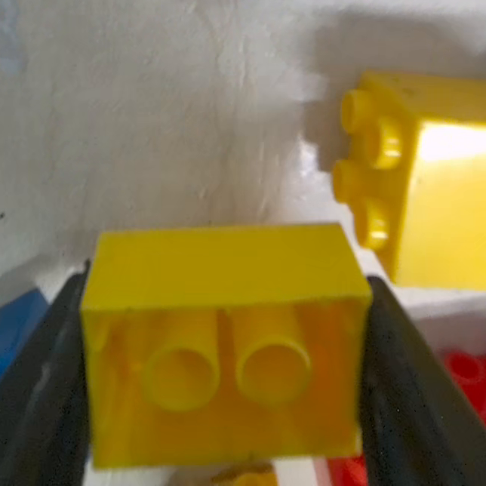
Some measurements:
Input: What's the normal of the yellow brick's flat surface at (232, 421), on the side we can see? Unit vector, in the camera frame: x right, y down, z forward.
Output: (0.04, 0.43, -0.90)
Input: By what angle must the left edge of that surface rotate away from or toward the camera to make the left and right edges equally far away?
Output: Turn it away from the camera by 2°
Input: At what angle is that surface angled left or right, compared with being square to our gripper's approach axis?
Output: Right by 1°
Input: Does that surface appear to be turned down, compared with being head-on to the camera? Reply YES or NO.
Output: YES
